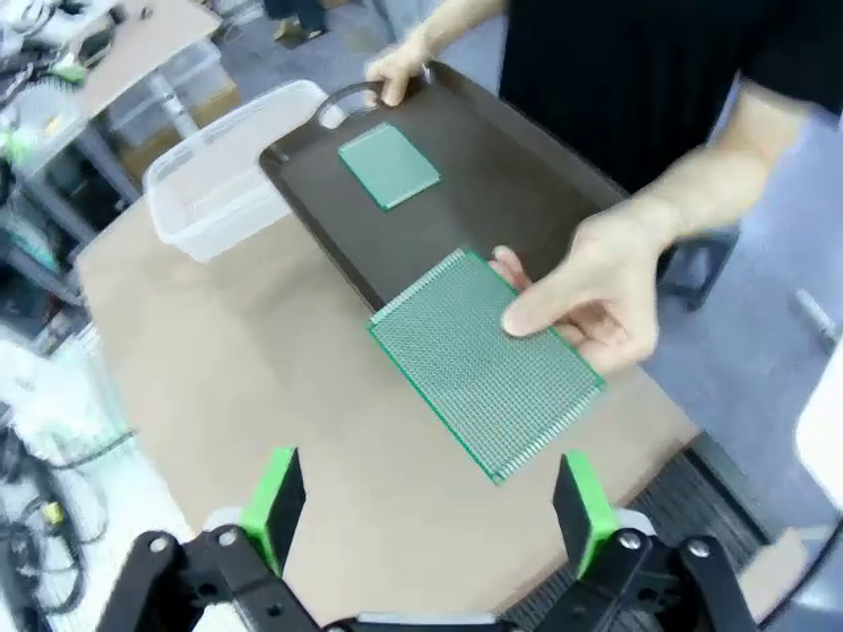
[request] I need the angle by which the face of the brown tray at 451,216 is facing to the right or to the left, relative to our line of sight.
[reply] 2 degrees to the left
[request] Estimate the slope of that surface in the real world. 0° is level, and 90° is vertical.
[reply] 1 degree
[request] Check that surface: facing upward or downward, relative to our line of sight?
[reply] upward
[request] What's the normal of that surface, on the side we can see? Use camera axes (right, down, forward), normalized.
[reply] (-0.09, -0.40, -0.91)
